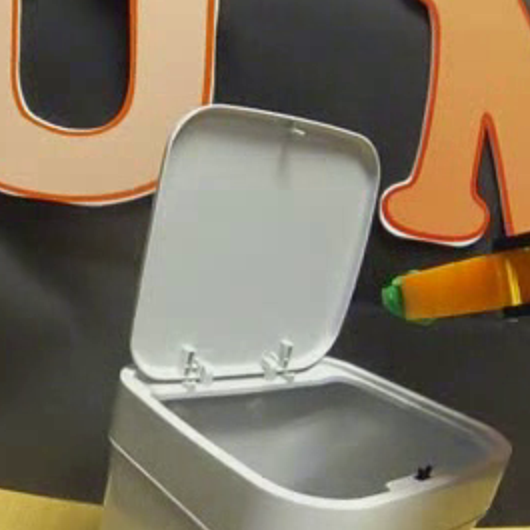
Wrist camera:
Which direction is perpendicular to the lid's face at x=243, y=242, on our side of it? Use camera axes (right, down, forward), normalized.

x=0.62, y=0.30, z=-0.73

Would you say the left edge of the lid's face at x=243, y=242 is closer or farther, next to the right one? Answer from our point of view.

closer

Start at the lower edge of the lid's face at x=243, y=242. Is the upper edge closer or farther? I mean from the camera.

closer

